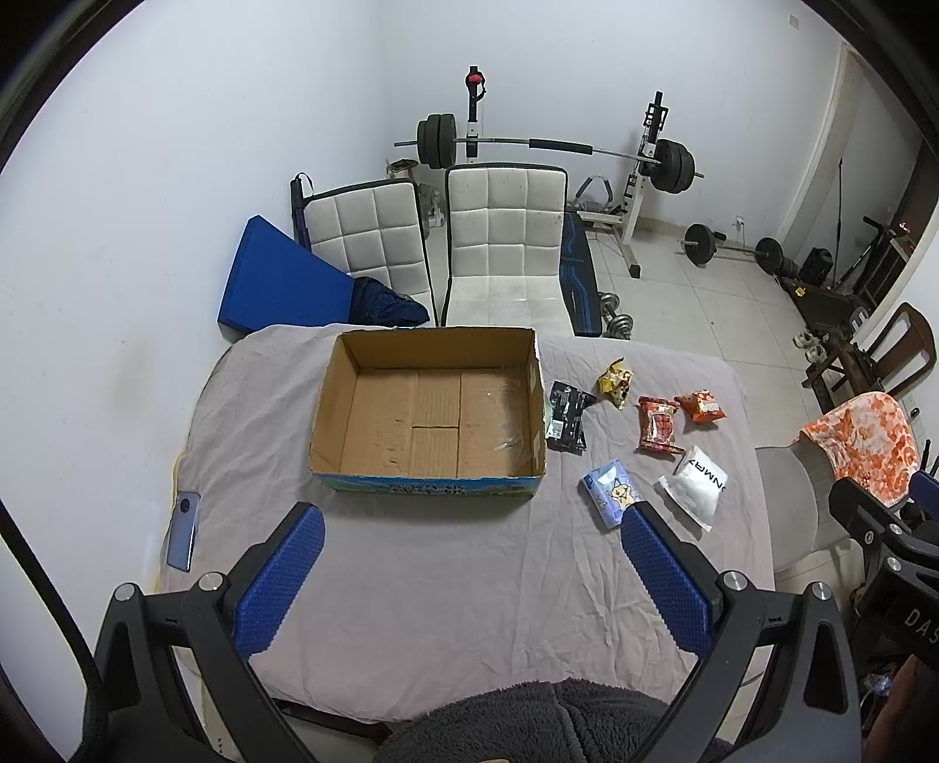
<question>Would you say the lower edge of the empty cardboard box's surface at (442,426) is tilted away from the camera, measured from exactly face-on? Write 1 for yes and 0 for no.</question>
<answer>0</answer>
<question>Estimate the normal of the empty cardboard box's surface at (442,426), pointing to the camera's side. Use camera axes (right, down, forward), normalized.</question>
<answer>[-0.03, -0.53, -0.84]</answer>
